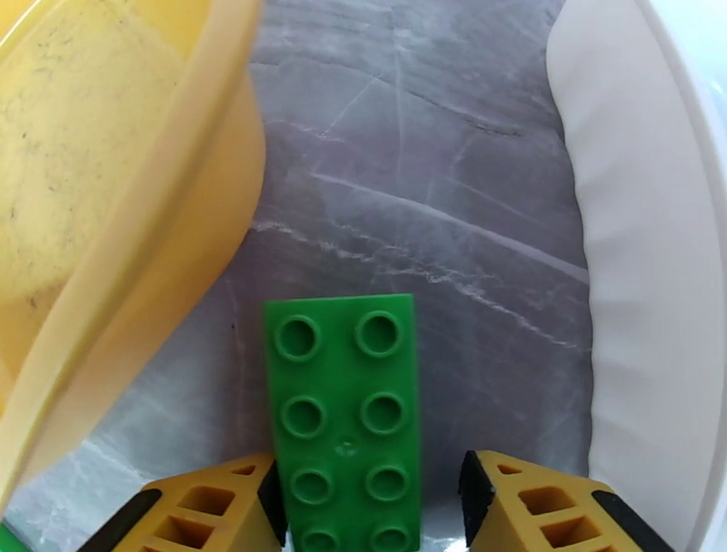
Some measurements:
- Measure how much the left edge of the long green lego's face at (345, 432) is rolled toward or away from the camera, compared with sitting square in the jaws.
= toward by 2 degrees
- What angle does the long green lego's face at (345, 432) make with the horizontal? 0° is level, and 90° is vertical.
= 2 degrees
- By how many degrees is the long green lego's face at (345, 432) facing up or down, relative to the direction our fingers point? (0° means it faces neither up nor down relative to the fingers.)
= up by 33 degrees
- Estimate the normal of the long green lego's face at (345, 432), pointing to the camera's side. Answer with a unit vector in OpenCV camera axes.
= [0.01, -0.11, -0.99]
